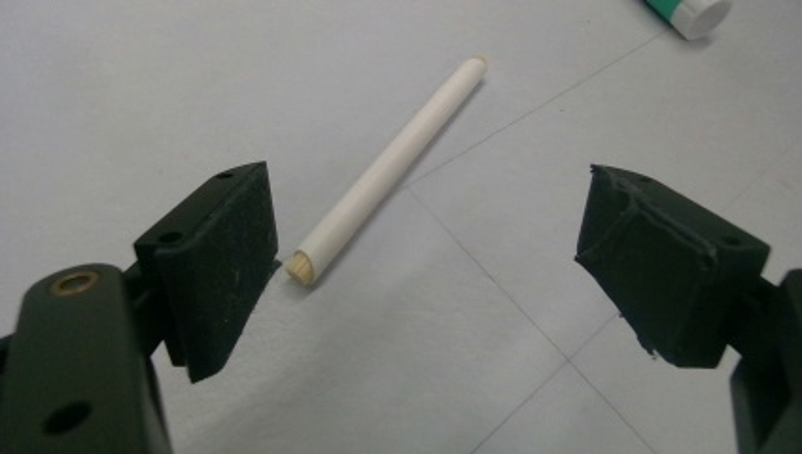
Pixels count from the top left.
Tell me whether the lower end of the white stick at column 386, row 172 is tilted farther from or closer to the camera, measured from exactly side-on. closer
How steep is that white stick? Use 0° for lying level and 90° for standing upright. 0°
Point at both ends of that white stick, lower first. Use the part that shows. column 294, row 280 and column 482, row 58
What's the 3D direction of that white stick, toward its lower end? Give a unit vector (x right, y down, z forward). x=-0.54, y=0.71, z=-0.45
